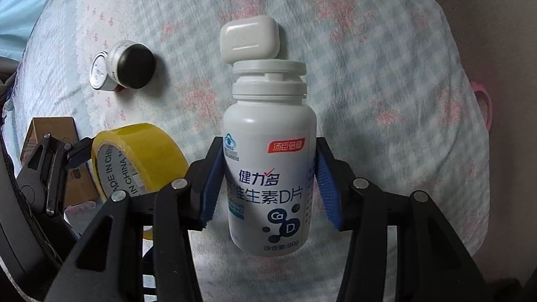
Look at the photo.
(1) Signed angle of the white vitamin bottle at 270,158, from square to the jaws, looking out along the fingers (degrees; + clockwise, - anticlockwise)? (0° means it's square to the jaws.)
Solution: -2
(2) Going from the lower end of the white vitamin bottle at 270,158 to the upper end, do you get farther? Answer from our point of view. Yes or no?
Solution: No.
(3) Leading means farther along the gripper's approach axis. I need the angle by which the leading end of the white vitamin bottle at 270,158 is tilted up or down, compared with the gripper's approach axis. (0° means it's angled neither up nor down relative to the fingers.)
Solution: 70 degrees up.
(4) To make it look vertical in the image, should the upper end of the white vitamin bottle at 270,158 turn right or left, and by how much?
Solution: Turn it 2 degrees right.
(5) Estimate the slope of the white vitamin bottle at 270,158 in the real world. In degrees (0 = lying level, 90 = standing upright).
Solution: 1 degree.
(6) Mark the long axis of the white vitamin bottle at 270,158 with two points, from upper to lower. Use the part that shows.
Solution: 268,59 and 273,256
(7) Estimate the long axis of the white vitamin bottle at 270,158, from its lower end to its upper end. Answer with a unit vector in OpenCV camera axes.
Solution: [-0.03, -0.98, -0.20]
